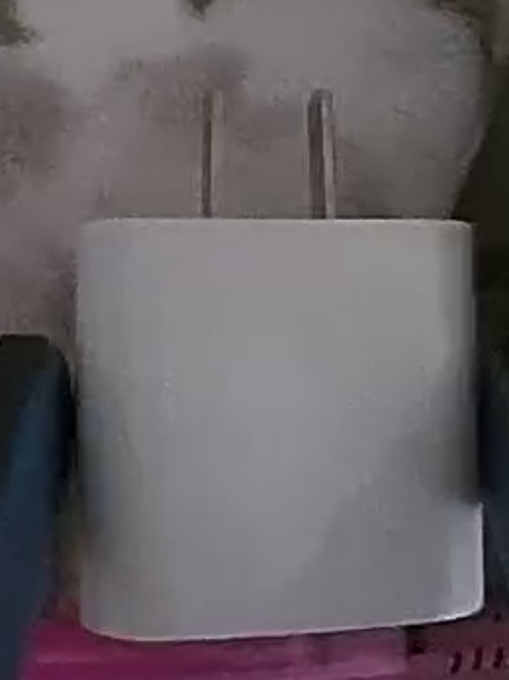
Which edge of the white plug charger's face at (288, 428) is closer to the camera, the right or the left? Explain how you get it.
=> Normal (right, down, forward): [0.18, -0.05, -0.98]
Result: The left edge
